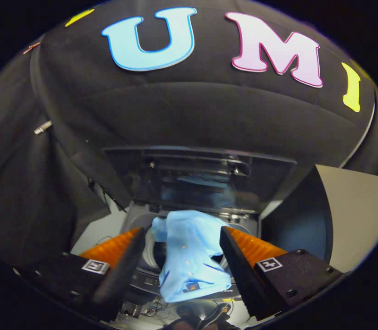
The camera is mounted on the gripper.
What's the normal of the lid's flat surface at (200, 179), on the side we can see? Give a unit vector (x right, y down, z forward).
x=-0.17, y=0.68, z=-0.71

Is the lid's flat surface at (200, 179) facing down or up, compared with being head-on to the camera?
Down.

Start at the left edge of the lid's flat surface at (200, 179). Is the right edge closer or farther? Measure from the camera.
Closer.

